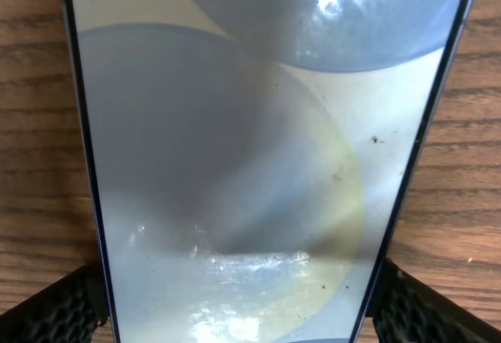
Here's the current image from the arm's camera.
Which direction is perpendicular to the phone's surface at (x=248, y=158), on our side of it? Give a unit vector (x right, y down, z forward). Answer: (0.06, 0.41, -0.91)
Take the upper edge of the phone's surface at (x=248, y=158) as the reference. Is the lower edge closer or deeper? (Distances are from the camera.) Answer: Deeper
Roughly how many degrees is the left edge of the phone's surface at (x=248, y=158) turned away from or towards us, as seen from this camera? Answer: Towards us by 4 degrees
